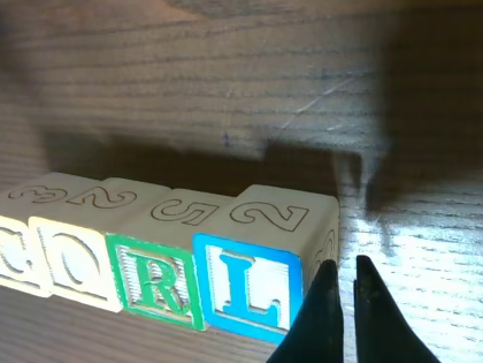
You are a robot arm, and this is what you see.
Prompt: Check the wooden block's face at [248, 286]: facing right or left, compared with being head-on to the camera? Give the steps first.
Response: Normal (right, down, forward): (-0.47, 0.35, -0.81)
Result: Left.

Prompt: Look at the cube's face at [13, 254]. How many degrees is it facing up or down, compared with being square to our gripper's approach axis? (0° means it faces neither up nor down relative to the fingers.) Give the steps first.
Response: Normal (right, down, forward): (-0.48, 0.37, -0.80)
Fingers: (0.23, -0.48, 0.85)
Result: Up by 6 degrees.

